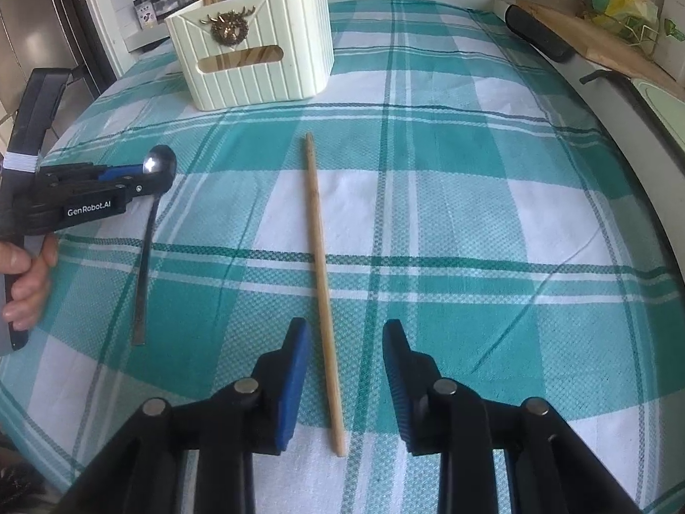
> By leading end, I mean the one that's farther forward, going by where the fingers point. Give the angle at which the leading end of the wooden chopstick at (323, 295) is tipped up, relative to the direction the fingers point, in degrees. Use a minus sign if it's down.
40
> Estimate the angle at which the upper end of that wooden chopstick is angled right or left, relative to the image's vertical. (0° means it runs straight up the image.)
6° left
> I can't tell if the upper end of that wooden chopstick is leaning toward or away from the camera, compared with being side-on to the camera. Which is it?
Away
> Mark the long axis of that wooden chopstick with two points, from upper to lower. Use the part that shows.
(308, 132) and (342, 456)
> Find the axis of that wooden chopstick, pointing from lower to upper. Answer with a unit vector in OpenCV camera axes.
[-0.12, -0.83, 0.54]
